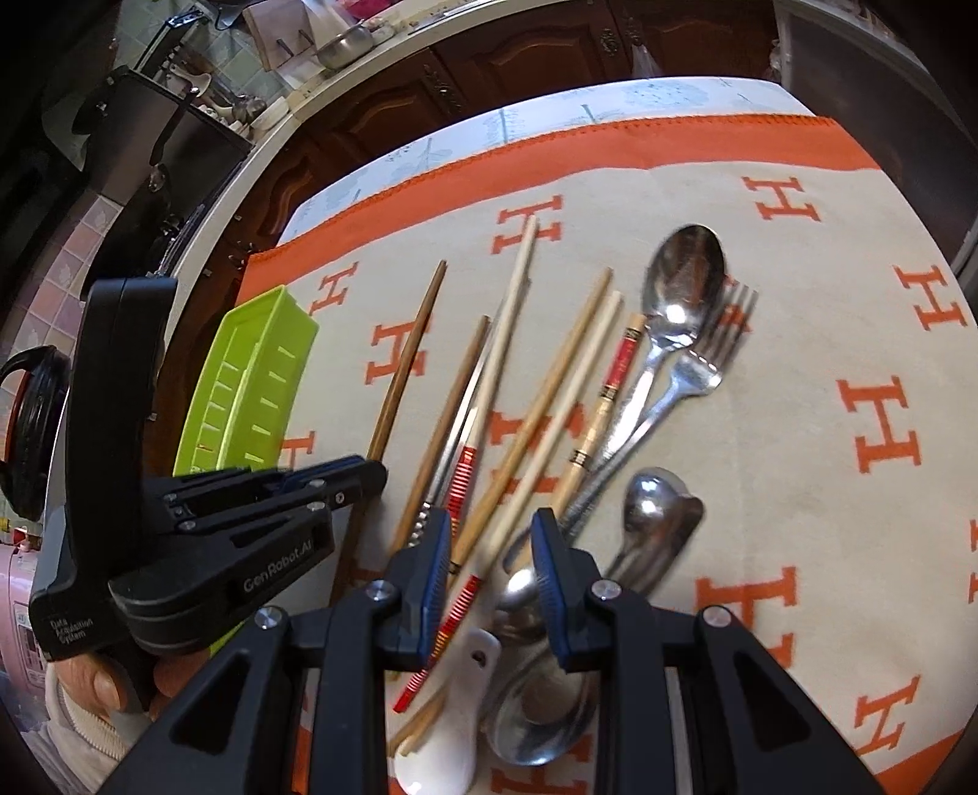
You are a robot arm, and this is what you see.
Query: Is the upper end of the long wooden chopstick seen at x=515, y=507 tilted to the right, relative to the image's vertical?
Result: Yes.
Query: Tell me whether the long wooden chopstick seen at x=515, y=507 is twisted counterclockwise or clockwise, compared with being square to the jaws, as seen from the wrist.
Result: Clockwise.
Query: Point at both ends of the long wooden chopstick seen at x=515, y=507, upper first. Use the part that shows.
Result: x=618, y=291 and x=398, y=713
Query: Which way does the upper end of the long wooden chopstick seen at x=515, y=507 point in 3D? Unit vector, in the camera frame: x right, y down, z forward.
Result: [0.46, -0.87, 0.17]
